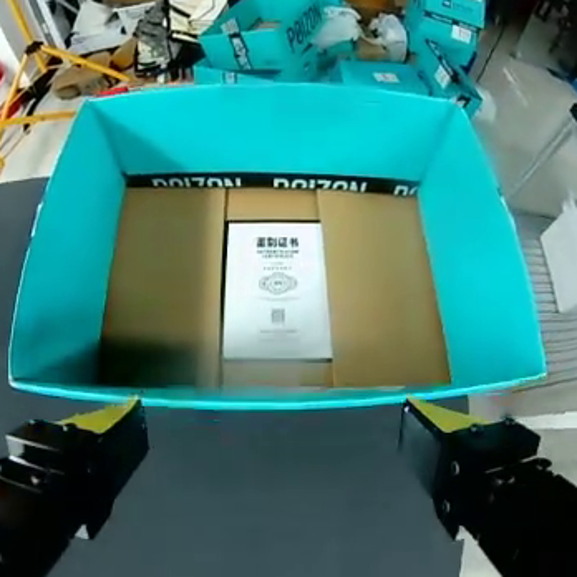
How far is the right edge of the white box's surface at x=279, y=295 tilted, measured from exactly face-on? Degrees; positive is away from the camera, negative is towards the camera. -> 2
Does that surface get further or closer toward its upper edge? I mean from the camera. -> further
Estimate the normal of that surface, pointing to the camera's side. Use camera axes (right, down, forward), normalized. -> [0.05, -0.33, -0.94]
